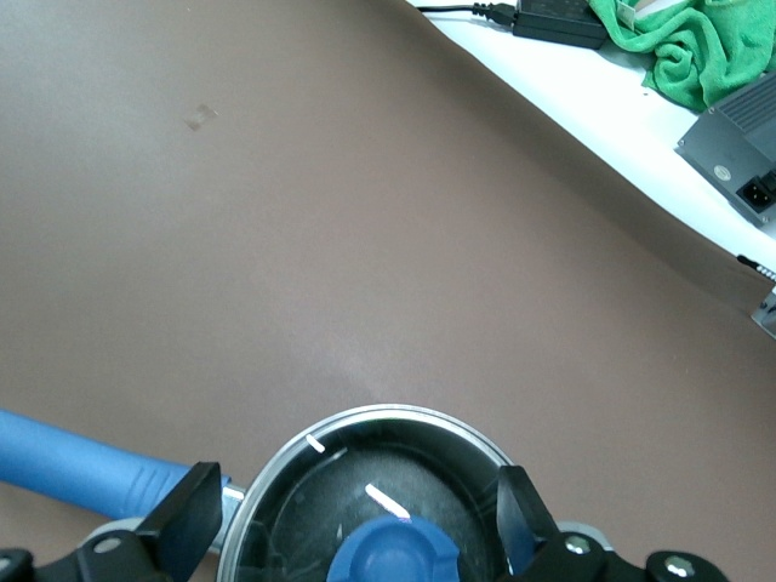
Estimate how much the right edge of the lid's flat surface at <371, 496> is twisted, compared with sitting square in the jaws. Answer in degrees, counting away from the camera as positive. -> 2
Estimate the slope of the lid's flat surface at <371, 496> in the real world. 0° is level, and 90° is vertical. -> 4°
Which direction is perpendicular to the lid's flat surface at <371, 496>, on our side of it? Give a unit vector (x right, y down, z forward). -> [0.02, -0.39, -0.92]
